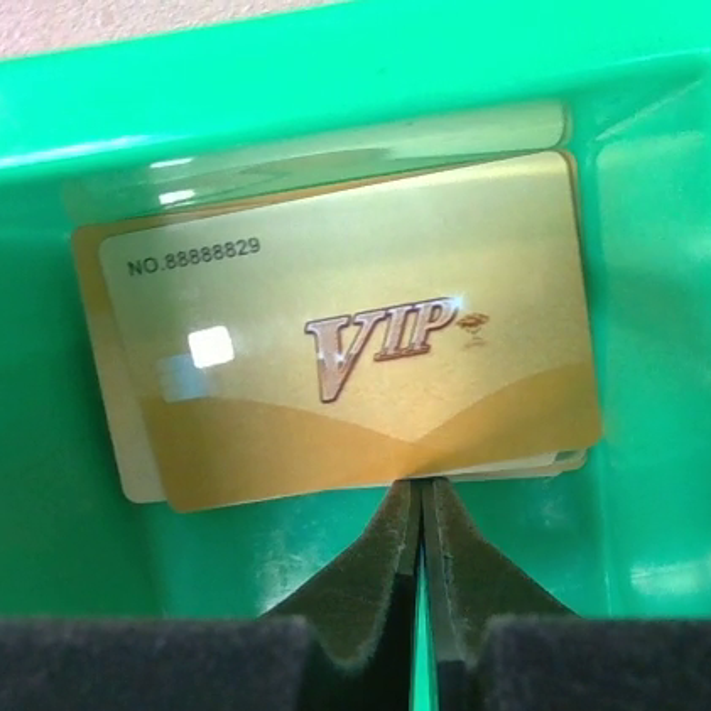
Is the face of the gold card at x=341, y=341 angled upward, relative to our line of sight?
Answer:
no
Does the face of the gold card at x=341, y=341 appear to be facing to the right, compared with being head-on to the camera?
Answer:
no
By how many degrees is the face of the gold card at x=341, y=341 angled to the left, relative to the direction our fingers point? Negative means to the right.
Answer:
2
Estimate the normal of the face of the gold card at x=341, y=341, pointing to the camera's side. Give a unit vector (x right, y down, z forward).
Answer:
x=-0.13, y=0.18, z=-0.98
